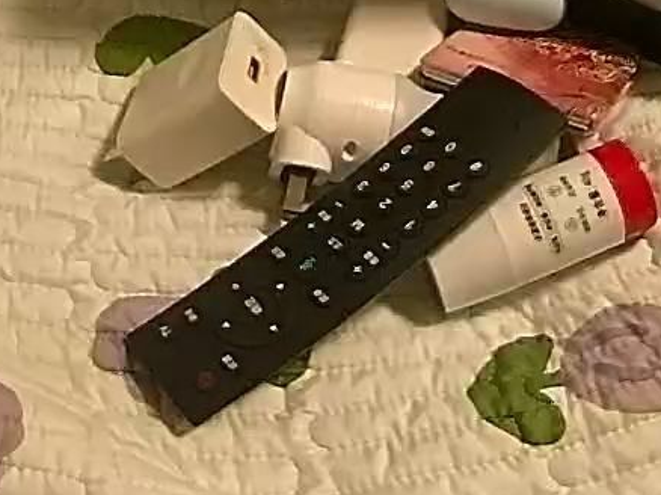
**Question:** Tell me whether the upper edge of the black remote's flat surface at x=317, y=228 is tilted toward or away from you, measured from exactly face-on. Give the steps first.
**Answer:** Normal (right, down, forward): x=-0.26, y=-0.44, z=-0.86
Result: Away.

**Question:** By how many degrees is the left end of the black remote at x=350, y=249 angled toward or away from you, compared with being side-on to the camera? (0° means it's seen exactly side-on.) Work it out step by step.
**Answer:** Ends: left x=147, y=386; right x=539, y=92
Axis, right to left (right, down, forward): x=-0.78, y=0.62, z=-0.08
Result: 6 degrees toward.

